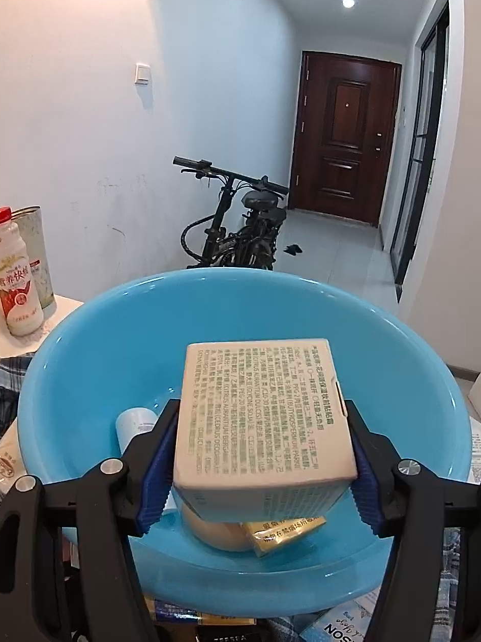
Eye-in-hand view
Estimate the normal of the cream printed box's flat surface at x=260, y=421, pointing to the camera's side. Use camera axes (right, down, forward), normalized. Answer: [-0.03, -0.69, -0.72]
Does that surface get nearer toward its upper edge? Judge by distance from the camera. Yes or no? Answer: no
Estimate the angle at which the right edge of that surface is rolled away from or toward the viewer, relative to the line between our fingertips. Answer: 1 degree away
